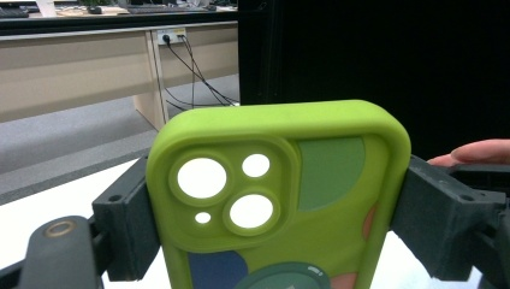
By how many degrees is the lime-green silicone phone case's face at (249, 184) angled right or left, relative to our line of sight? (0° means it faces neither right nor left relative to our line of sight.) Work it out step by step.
Normal (right, down, forward): x=0.13, y=0.39, z=-0.91
Result: 7° right

